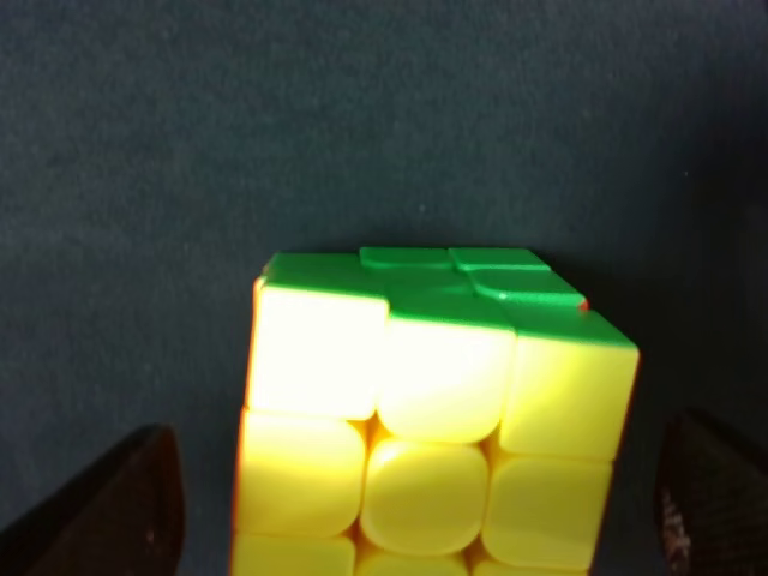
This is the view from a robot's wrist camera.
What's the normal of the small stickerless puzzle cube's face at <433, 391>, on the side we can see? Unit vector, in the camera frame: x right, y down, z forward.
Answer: (0.03, 0.21, -0.98)
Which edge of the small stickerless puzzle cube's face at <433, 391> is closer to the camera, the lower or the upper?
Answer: the upper edge
